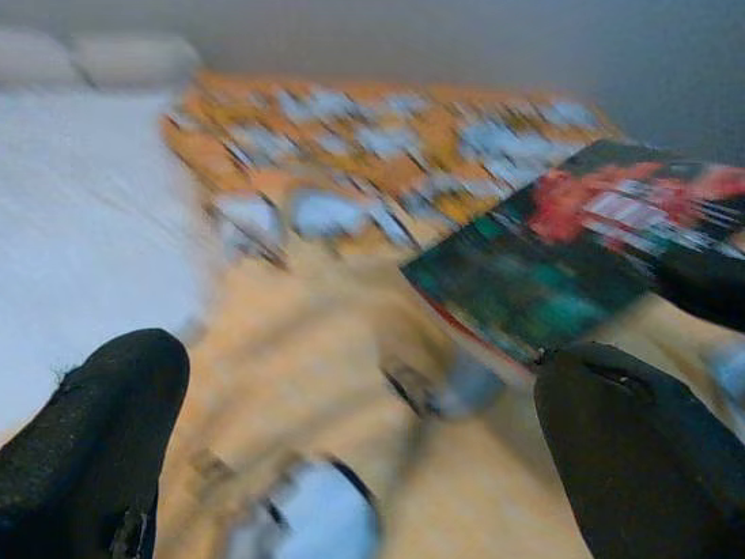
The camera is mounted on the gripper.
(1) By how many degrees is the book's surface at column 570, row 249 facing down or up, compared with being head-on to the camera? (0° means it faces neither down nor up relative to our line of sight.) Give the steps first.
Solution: Normal (right, down, forward): (-0.31, -0.68, -0.67)
Result: 46° up.
